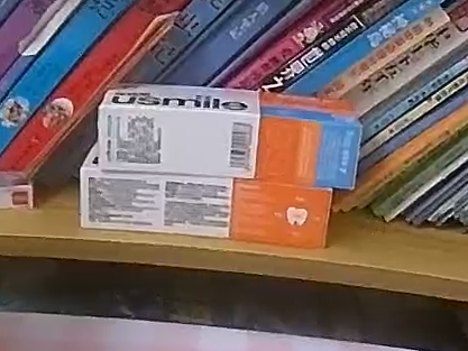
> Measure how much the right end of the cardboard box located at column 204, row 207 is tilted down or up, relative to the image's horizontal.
Down by 6°.
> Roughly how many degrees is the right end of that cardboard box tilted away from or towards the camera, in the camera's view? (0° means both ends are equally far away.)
Towards the camera by 2°.
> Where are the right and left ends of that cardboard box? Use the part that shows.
column 329, row 223 and column 78, row 196
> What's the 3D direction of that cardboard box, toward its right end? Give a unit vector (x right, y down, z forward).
x=0.99, y=0.11, z=0.00
